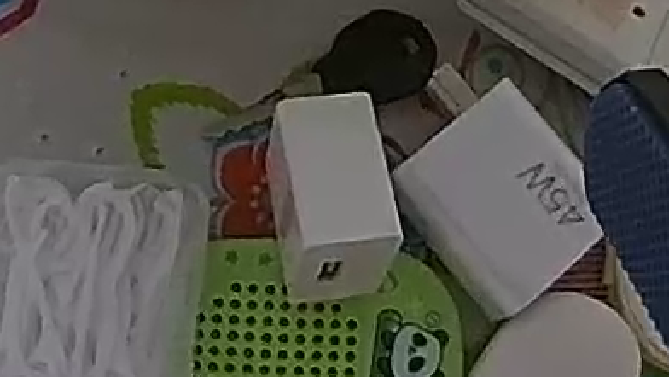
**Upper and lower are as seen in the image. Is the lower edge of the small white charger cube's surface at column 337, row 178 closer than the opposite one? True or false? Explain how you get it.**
Normal (right, down, forward): [0.08, -0.46, -0.88]
Result: True.

